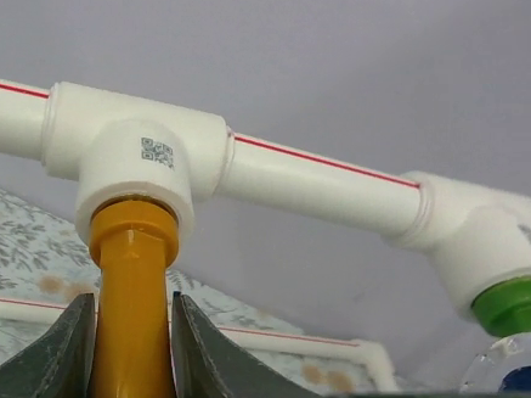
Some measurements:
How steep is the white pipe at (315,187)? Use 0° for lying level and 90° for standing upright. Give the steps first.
Ends: right (416,216); left (225,162)
Axis, left to right (right, down, forward): [0.88, 0.25, 0.40]
Up: [0.42, -0.74, -0.53]
Result: 1 deg
